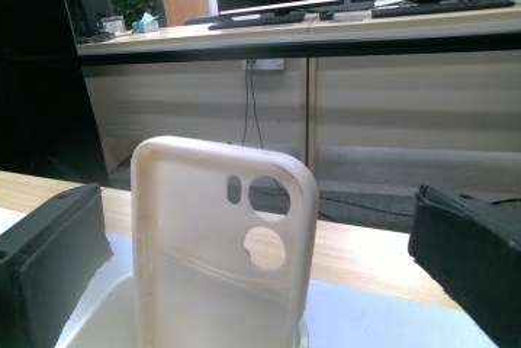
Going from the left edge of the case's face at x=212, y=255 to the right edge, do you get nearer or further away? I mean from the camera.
Nearer
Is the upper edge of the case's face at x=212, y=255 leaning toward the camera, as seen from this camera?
Yes
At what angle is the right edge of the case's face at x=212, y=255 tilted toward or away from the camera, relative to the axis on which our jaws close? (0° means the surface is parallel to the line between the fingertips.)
28° toward the camera
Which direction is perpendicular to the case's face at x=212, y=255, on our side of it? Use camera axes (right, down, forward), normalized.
(-0.37, 0.22, -0.90)
